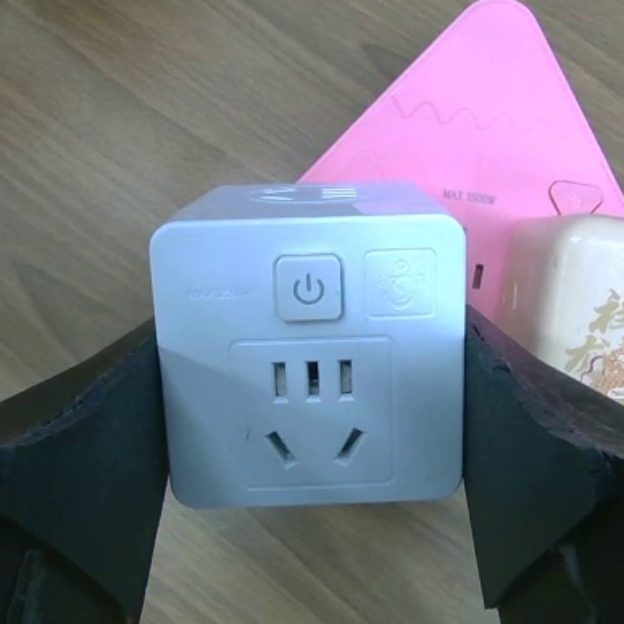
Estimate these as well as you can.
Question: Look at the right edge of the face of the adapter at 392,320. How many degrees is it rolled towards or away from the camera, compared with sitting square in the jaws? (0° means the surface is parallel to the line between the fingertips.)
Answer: 2 degrees away from the camera

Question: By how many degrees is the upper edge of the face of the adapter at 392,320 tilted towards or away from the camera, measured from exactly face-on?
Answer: 16 degrees towards the camera

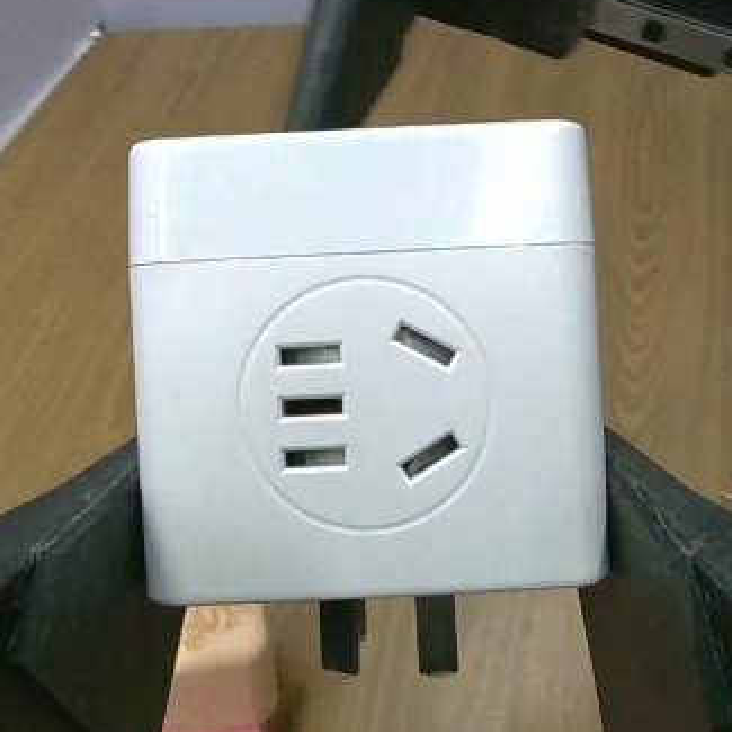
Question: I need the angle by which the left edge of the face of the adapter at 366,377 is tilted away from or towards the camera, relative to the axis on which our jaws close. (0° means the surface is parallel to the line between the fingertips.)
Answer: 1 degree towards the camera

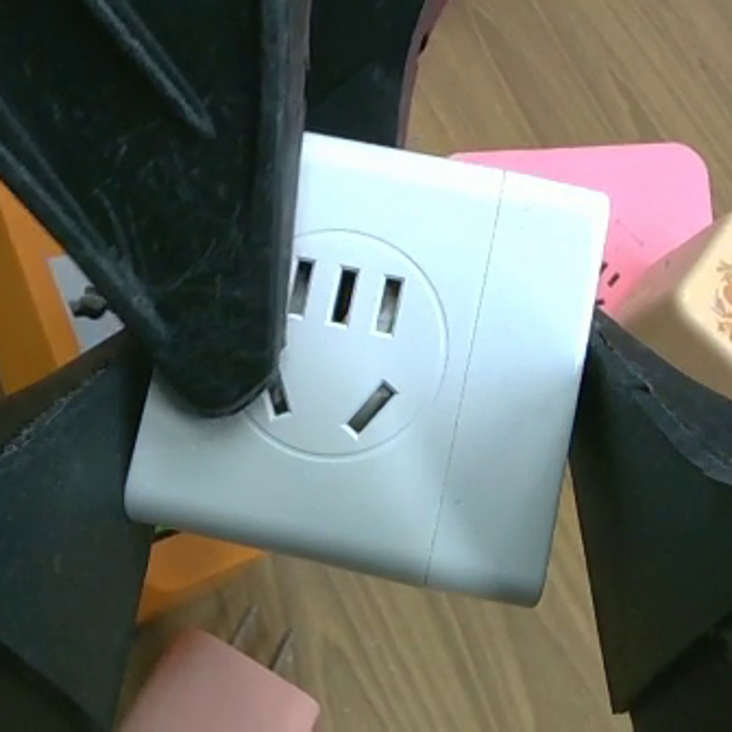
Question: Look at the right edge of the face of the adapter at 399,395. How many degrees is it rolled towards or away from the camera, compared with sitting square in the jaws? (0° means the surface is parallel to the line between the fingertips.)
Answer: 2 degrees towards the camera

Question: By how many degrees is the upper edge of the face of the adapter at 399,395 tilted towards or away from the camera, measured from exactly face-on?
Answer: 0 degrees

